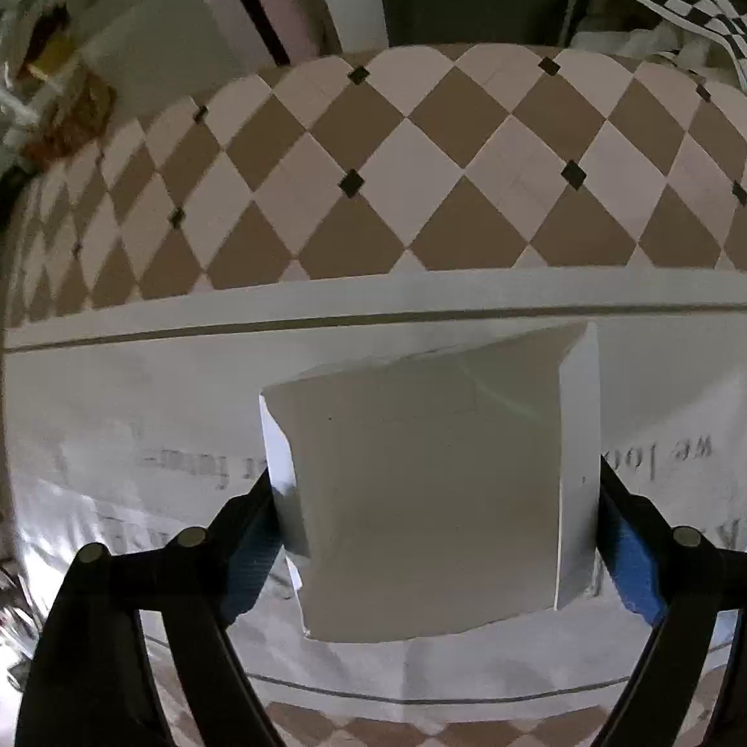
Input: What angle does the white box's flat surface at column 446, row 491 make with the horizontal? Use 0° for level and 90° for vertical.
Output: 5 deg.
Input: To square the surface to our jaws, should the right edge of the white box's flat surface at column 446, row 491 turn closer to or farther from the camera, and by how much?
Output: 0 deg.
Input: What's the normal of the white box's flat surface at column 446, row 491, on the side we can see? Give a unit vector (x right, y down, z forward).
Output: x=-0.15, y=0.00, z=-0.99
